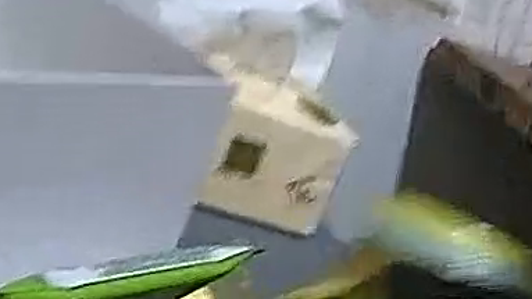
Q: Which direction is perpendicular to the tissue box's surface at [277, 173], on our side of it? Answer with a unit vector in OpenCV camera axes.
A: [0.23, 0.43, -0.87]
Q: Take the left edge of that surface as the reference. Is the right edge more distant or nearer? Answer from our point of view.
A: More distant
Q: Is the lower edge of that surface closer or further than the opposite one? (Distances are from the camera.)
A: Further
